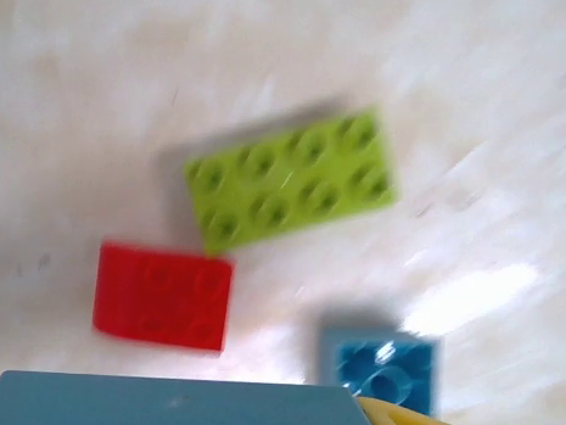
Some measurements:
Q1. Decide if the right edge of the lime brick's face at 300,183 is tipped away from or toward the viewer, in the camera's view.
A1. Away from the viewer.

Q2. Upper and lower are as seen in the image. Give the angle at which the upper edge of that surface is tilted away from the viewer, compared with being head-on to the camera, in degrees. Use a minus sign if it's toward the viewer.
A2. 6

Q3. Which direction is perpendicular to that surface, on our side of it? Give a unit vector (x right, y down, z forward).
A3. (0.17, -0.04, -0.99)

